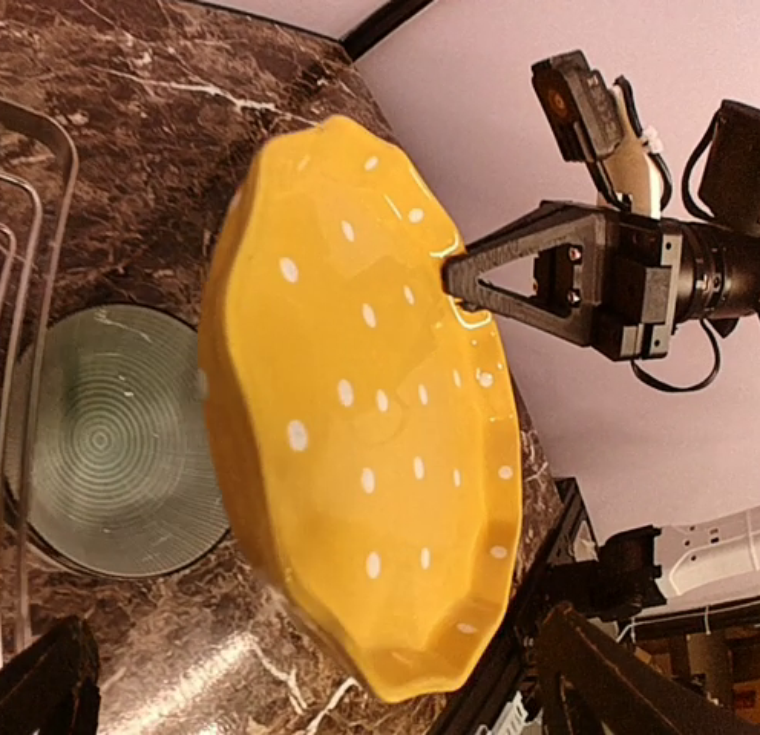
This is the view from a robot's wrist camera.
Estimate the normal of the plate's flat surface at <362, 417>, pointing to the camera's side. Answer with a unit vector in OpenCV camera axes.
(0.86, -0.19, -0.46)

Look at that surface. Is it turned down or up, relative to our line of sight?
Up.

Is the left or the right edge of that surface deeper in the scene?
Right.

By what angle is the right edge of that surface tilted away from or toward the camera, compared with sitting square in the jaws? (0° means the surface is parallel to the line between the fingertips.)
54 degrees away.

